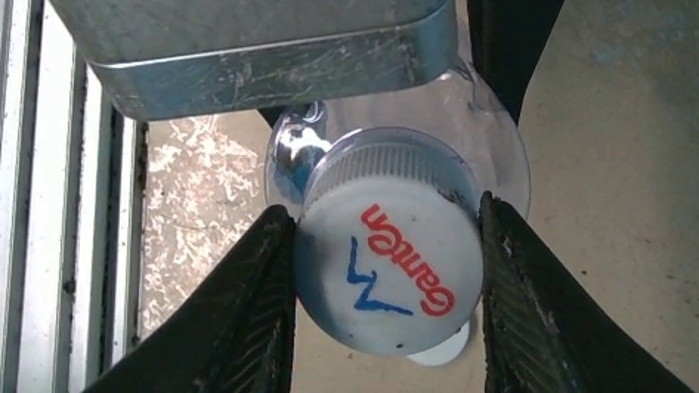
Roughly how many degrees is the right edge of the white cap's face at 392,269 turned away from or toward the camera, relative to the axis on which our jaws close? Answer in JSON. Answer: {"direction": "toward", "degrees": 3}
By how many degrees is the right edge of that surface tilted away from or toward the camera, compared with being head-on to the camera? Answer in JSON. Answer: {"direction": "toward", "degrees": 3}
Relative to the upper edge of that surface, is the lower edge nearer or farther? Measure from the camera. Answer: Farther
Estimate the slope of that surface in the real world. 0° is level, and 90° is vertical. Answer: 21°
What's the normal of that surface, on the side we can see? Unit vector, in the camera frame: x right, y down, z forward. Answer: (-0.11, 0.49, -0.87)
